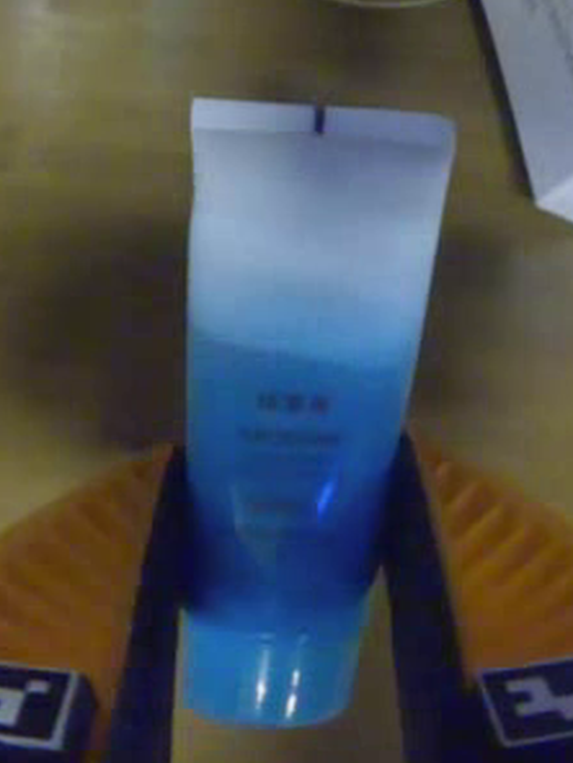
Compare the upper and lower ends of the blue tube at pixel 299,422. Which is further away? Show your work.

Ends: upper 335,105; lower 258,728
Axis, lower to upper (right, down, forward): x=0.09, y=-0.94, z=-0.33
Result: Lower.

